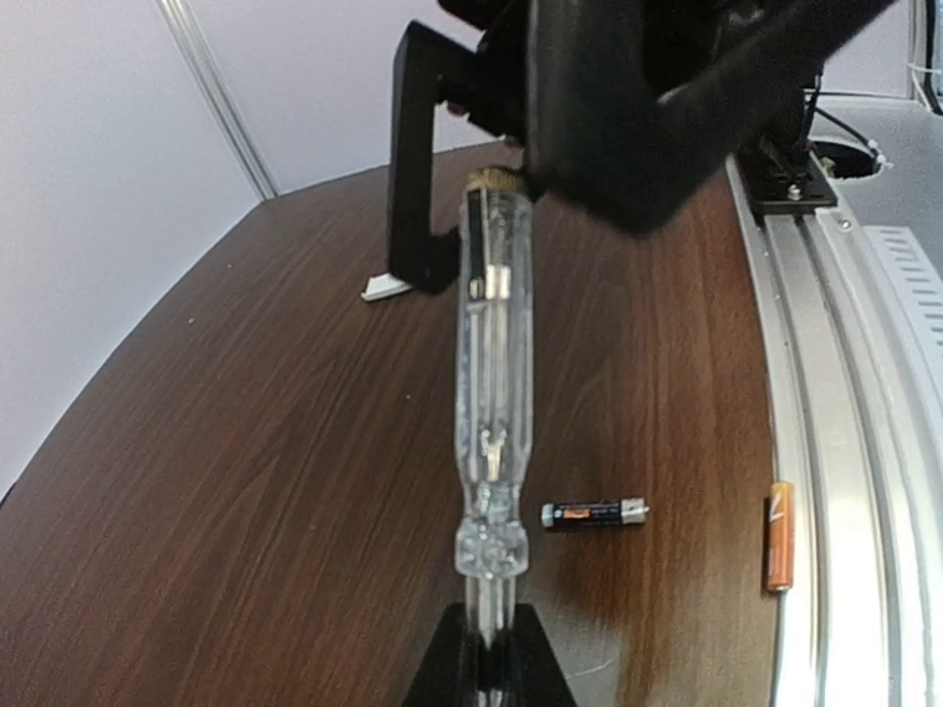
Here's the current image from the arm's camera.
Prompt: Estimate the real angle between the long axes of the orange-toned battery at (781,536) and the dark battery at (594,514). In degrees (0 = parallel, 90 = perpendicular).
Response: 78°.

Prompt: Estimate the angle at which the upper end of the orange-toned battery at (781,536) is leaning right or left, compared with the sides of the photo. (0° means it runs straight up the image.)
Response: 2° right.

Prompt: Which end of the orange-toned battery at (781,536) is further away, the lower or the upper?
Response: Upper.

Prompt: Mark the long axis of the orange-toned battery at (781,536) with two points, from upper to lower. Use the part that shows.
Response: (782,482) and (778,591)

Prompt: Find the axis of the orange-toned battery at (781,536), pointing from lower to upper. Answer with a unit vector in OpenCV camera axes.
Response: (0.32, -0.73, 0.60)

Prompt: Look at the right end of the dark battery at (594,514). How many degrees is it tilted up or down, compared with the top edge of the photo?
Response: 4° up.

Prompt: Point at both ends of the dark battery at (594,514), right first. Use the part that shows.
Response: (647,509) and (541,517)

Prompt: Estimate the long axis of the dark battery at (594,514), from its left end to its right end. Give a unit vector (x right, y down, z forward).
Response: (0.94, -0.13, -0.32)

